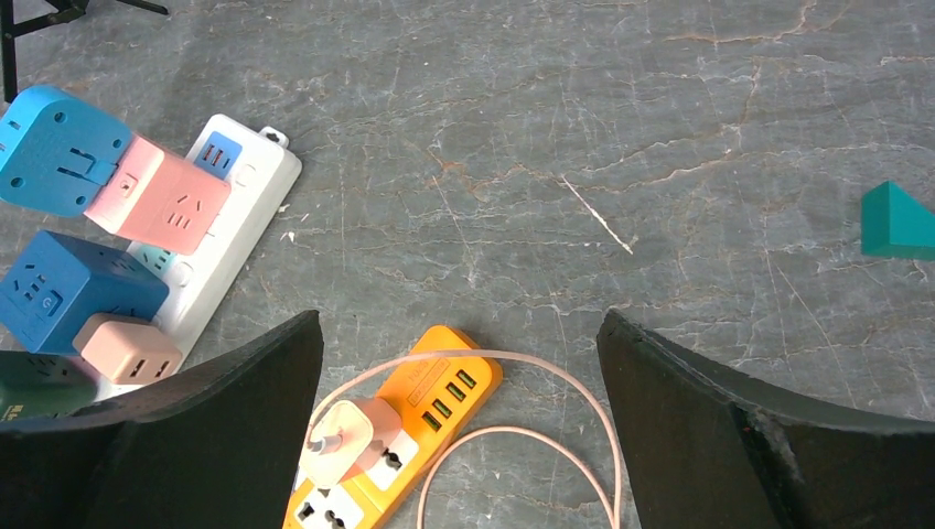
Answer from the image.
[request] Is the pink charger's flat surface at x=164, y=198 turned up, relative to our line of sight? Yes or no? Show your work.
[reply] Normal (right, down, forward): [0.83, 0.46, -0.31]
Result: No
